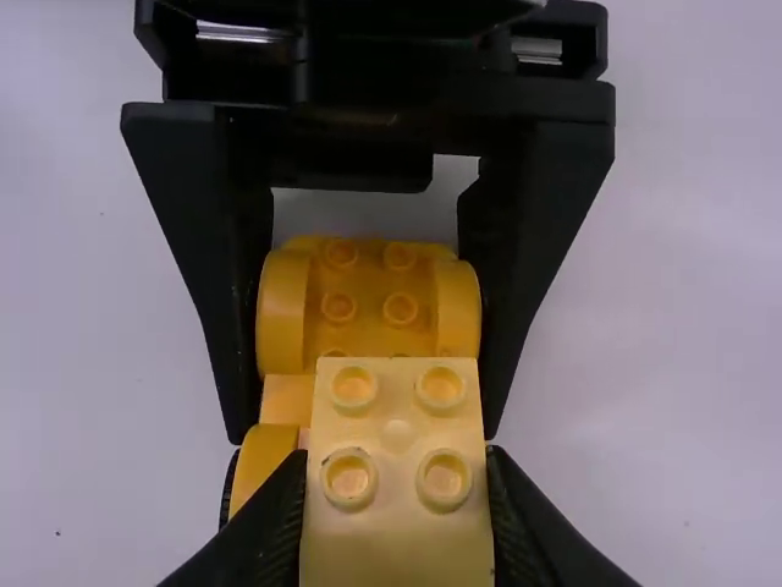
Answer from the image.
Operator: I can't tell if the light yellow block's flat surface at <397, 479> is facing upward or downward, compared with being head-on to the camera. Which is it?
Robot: up
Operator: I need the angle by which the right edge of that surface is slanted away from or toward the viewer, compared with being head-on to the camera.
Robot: 4° away
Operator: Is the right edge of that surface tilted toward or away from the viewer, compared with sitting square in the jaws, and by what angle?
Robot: 4° away
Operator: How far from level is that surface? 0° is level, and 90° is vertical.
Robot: 2°
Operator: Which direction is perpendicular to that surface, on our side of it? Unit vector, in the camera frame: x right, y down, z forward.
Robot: (0.05, -0.52, -0.85)
